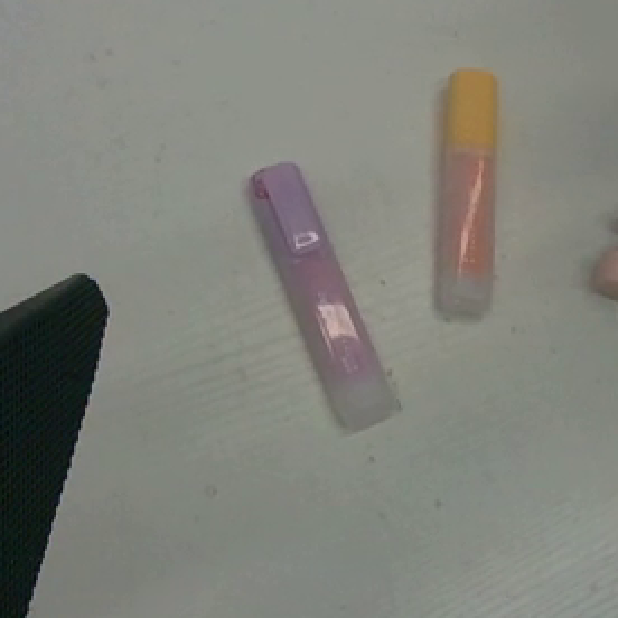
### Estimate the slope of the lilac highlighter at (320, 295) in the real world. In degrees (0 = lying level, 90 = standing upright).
5°.

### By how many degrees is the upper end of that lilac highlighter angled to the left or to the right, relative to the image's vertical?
To the left by 23°.

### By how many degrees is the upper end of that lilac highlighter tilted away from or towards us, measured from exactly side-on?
Away from us by 7°.

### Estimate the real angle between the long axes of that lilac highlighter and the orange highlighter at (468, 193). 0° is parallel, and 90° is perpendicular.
29°.

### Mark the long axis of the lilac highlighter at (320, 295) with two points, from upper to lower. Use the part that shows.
(266, 168) and (374, 424)

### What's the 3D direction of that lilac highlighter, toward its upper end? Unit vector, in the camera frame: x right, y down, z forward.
(-0.39, -0.92, 0.11)

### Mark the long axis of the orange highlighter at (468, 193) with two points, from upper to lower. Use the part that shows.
(474, 70) and (461, 315)

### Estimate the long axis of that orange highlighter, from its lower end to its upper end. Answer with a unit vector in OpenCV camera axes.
(0.10, -0.98, 0.19)

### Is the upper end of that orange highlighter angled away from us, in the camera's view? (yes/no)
Yes.

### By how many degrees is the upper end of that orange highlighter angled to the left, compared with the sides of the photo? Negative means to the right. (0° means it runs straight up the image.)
-3

